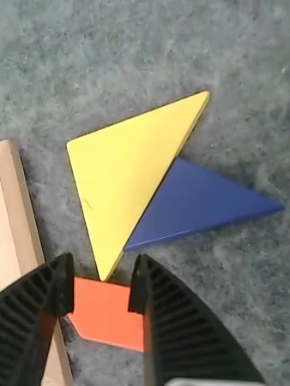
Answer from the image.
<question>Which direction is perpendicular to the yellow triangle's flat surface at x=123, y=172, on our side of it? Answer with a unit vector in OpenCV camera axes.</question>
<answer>x=-0.18, y=-0.13, z=-0.97</answer>
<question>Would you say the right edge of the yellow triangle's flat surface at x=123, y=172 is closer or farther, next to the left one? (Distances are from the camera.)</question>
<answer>closer</answer>
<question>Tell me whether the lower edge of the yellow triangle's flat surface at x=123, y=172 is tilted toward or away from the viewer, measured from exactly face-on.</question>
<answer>toward</answer>
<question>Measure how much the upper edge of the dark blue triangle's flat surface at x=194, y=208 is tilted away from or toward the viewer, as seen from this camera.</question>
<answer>away by 7°</answer>
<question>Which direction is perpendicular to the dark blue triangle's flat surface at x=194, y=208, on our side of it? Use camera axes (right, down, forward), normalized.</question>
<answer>x=-0.22, y=-0.17, z=-0.96</answer>
